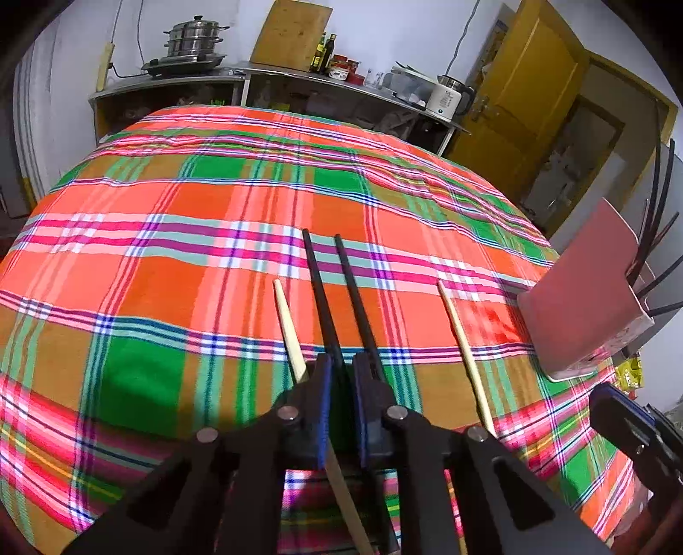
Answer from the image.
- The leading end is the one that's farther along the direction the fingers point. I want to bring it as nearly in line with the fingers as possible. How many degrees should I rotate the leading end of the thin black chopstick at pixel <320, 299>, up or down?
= turn it down by 42°
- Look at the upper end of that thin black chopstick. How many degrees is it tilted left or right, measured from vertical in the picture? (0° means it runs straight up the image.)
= left by 14°
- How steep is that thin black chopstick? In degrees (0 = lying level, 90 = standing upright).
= 0°
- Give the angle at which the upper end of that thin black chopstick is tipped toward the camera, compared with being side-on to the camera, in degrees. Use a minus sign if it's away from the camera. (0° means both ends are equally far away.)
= -34
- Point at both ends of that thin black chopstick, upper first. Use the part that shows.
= <304, 229> and <338, 369>
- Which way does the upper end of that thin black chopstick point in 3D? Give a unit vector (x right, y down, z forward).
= [-0.24, -0.78, 0.57]
